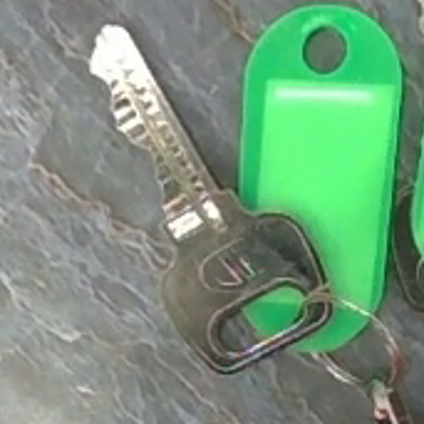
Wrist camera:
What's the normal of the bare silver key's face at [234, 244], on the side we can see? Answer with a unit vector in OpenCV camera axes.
[-0.18, 0.15, -0.97]

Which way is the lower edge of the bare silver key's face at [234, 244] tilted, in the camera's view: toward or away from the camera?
Away

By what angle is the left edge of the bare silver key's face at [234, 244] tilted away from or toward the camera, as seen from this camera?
9° away

